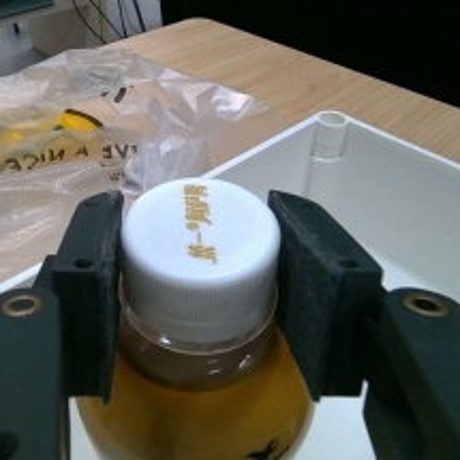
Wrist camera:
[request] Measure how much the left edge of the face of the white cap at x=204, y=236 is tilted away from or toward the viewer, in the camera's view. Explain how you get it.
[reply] Normal (right, down, forward): x=0.12, y=-0.75, z=-0.65
Result: Toward by 8°.
